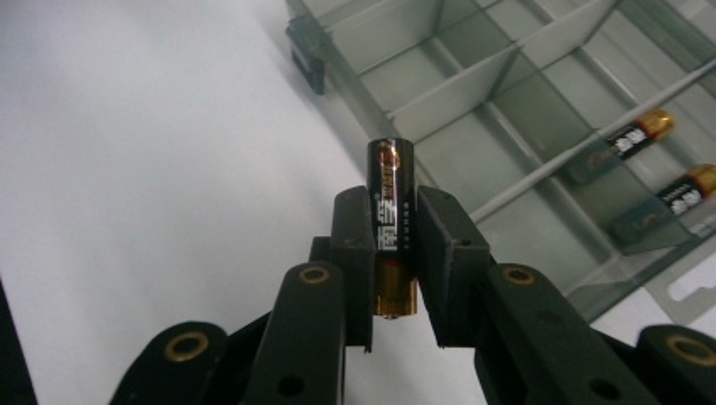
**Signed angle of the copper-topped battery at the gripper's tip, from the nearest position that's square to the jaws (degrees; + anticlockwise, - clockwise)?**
3

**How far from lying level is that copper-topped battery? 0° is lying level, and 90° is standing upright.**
12°.

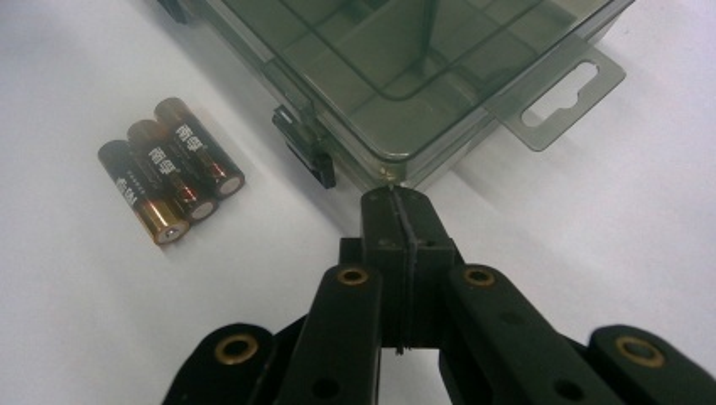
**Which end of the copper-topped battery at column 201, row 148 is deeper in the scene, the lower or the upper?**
The upper end.

